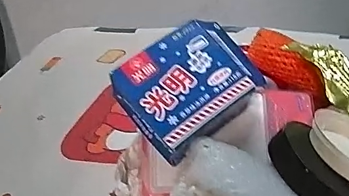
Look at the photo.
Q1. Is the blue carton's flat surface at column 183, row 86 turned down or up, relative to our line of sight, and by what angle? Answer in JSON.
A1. {"direction": "up", "degrees": 27}

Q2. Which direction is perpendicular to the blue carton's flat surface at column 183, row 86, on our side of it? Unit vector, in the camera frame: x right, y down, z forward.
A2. [0.04, -0.42, -0.90]

